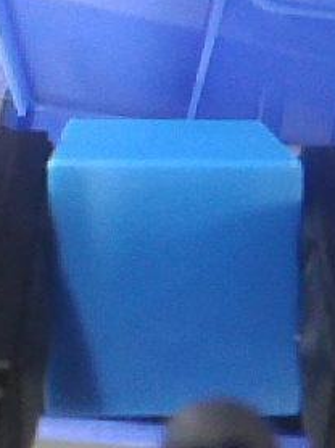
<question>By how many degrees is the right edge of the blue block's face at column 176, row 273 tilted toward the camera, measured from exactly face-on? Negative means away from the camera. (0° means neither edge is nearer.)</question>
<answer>-6</answer>
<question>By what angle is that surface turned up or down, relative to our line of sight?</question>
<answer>down by 28°</answer>
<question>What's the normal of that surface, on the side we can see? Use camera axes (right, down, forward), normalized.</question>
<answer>x=0.08, y=0.42, z=-0.90</answer>
